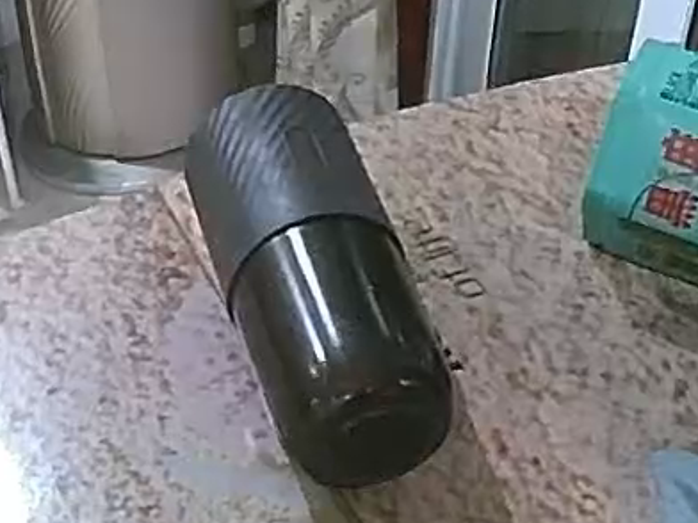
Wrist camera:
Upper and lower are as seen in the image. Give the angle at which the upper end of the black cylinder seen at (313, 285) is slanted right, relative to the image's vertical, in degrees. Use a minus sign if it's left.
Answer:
-19
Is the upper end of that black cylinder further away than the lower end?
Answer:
yes
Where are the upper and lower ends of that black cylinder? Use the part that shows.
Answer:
(247, 90) and (382, 481)
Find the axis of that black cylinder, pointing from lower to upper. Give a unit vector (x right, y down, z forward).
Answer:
[-0.28, -0.75, 0.61]
